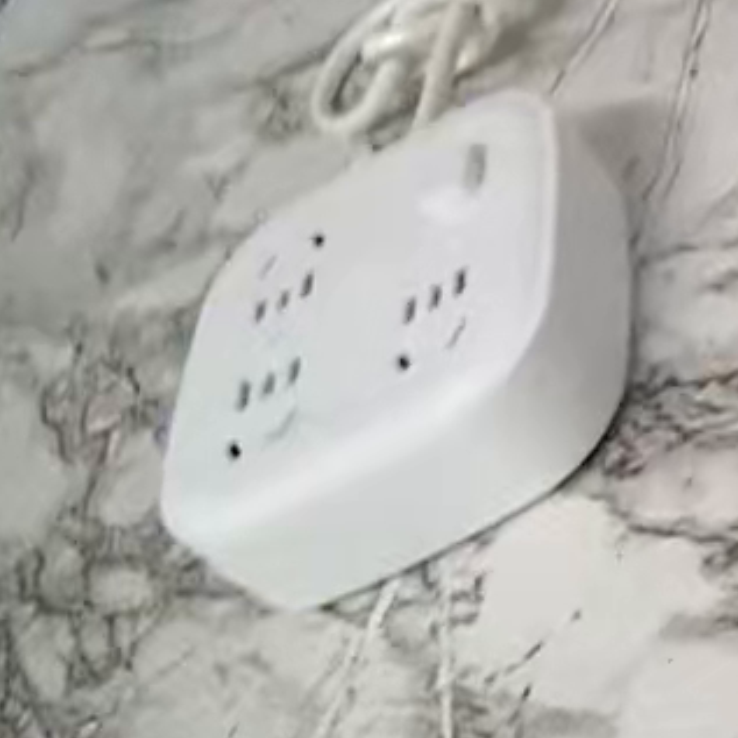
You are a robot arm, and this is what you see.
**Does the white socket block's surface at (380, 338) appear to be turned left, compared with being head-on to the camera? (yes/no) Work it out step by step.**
Normal (right, down, forward): (-0.65, -0.57, -0.50)
Result: yes

